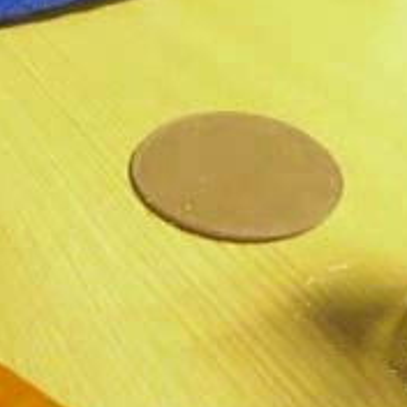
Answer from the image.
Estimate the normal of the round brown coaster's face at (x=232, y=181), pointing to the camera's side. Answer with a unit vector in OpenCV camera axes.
x=0.18, y=-0.76, z=-0.62
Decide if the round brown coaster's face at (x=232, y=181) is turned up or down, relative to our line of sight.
up
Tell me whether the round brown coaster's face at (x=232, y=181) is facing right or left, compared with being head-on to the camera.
right
